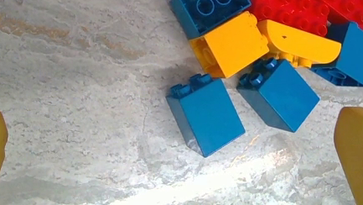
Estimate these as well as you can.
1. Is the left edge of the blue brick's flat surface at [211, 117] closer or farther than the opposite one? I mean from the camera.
closer
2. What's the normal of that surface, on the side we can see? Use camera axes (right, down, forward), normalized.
(0.27, 0.07, -0.96)
